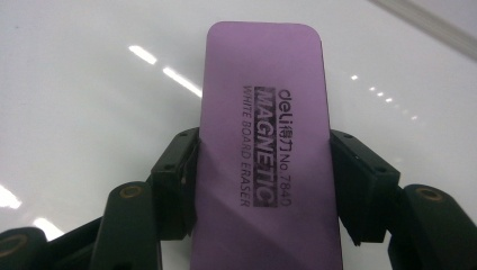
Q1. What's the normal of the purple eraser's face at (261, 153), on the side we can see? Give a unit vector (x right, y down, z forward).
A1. (0.00, -0.26, -0.97)

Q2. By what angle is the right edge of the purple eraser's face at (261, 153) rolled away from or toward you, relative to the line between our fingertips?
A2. 0 degrees

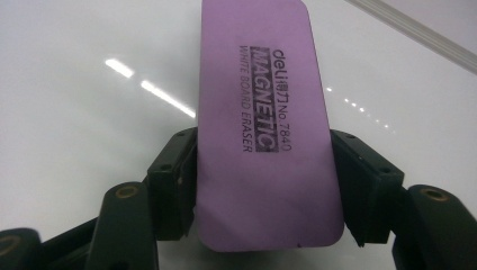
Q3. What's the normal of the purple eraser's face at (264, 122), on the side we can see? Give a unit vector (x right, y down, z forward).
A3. (0.11, -0.29, -0.95)

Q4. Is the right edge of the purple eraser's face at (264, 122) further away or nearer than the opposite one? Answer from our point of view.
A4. further away

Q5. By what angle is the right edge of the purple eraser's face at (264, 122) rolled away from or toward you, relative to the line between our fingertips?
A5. 6 degrees away from me

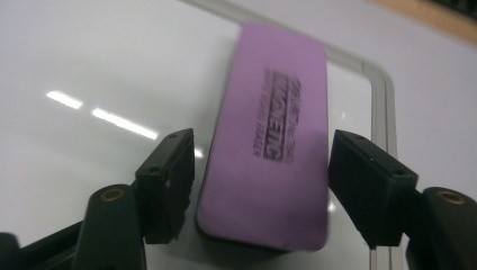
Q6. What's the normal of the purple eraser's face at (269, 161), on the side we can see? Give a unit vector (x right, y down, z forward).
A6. (0.21, -0.43, -0.88)

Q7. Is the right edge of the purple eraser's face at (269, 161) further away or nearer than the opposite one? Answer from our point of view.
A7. further away

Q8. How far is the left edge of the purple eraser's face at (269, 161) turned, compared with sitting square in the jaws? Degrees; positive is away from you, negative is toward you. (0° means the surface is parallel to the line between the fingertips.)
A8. -11

